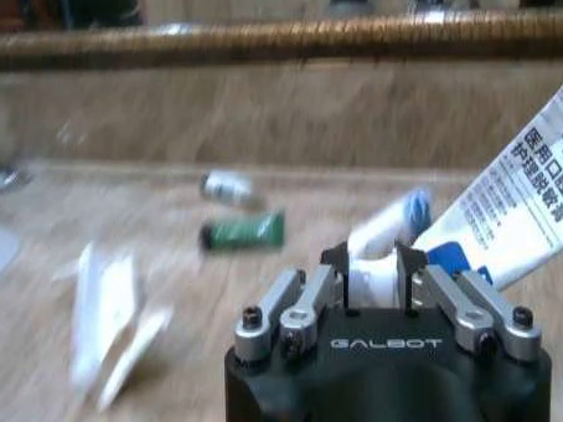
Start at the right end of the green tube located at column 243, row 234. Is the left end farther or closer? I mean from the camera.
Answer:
farther
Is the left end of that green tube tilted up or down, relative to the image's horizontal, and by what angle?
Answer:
7° down
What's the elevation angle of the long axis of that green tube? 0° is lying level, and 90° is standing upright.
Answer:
17°
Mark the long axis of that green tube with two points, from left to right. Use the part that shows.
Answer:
column 200, row 239 and column 285, row 229
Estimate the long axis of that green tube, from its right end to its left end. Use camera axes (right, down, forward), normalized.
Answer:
[-0.99, 0.07, 0.09]
